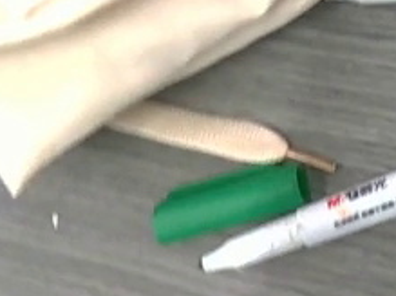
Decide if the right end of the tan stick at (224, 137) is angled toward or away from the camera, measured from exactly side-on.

Toward

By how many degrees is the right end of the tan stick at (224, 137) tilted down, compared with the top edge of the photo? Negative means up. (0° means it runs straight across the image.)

13

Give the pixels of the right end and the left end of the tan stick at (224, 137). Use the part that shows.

(336, 163) and (109, 111)

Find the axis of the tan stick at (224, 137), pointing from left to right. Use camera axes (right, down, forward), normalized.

(0.88, 0.19, -0.44)

